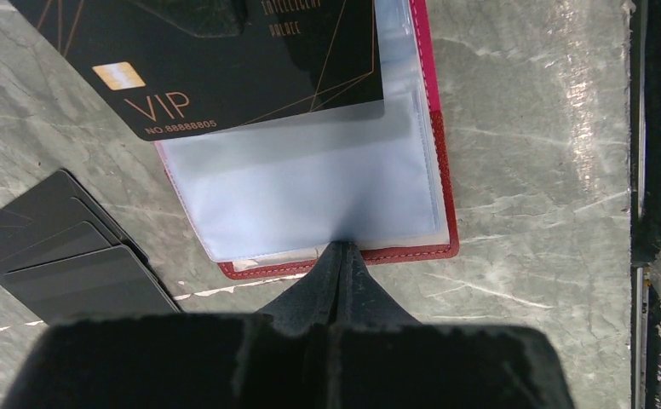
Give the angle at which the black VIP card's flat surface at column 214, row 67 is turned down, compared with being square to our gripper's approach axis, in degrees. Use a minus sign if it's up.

7

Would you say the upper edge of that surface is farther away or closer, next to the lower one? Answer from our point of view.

Closer

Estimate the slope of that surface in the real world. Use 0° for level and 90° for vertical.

31 degrees

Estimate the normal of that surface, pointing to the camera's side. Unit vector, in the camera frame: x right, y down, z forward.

[0.02, 0.85, -0.53]

